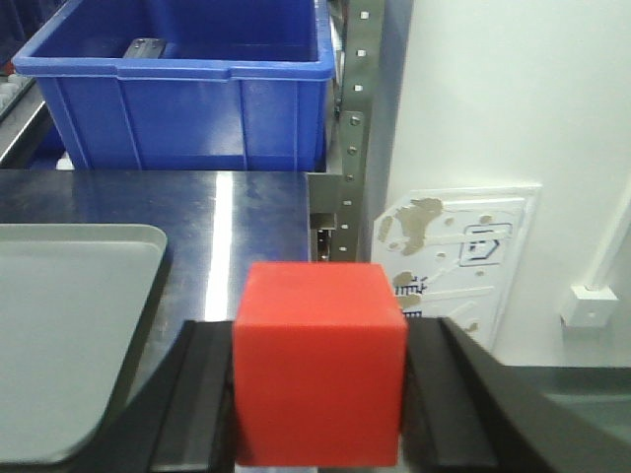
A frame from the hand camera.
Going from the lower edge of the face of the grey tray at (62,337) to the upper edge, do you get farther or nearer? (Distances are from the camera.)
Farther.

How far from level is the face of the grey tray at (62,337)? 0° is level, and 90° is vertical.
2°.

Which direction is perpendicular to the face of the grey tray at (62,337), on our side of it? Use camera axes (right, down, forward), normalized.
x=0.03, y=-0.78, z=-0.62

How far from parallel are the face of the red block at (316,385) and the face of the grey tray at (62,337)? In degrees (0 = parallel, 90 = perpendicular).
71°.

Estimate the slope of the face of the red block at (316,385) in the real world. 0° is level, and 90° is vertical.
72°.

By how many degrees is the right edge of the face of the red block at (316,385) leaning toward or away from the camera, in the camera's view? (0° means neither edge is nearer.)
Away by 5°.

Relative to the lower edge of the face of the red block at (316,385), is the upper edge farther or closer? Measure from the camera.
Closer.

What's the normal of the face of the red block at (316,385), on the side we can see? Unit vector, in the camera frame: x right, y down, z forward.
x=0.07, y=0.32, z=-0.94

